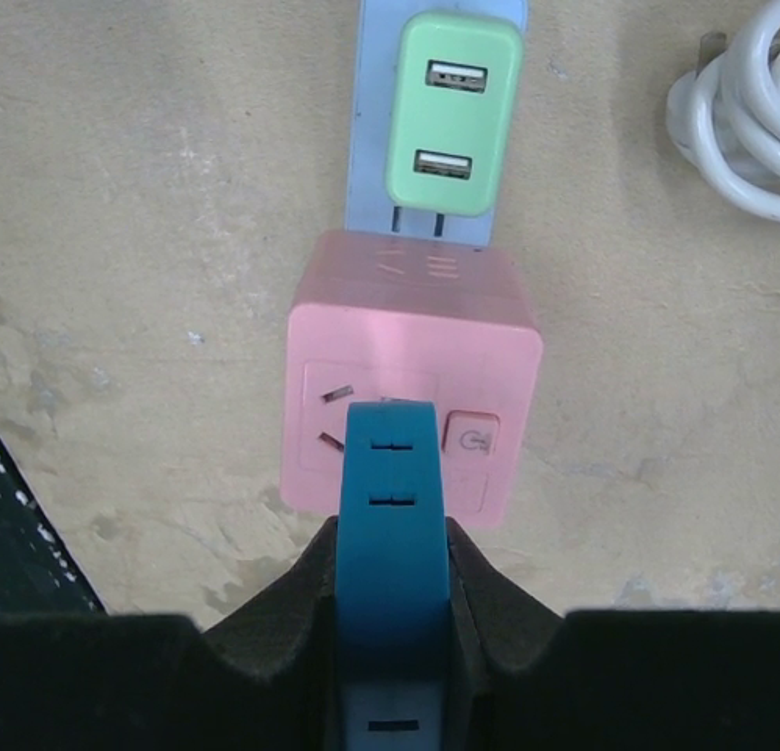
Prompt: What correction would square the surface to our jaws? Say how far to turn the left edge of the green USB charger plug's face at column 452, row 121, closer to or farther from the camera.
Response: Turn it 6 degrees closer to the camera.

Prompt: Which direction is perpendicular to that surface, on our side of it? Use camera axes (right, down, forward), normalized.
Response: [-0.12, 0.46, -0.88]

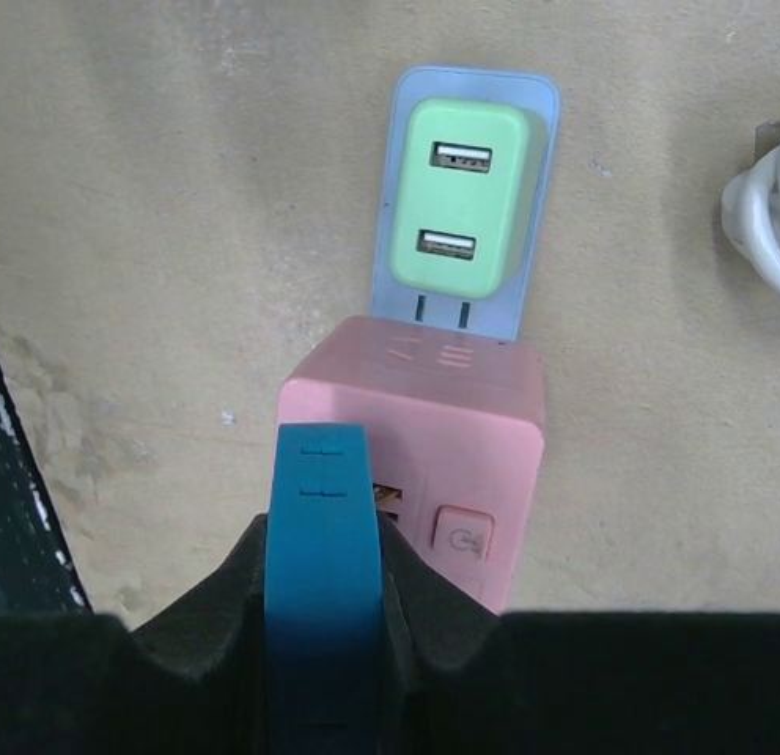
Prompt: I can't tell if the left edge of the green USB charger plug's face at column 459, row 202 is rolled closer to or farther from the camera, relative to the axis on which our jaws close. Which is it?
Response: Farther.

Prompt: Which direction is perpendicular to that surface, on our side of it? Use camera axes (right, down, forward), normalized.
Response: [-0.25, 0.29, -0.93]

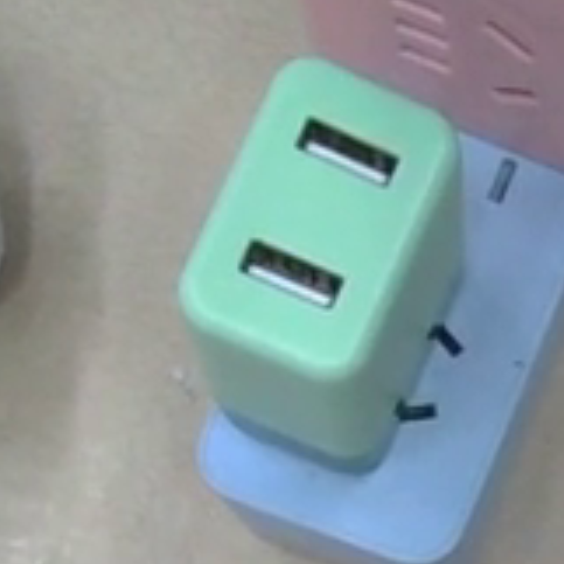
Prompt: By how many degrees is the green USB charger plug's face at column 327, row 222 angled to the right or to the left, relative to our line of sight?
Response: 6 degrees left.

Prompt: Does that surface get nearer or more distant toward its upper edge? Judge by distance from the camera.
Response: More distant.

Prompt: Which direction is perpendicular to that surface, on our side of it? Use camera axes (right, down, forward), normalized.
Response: [-0.12, -0.38, -0.92]

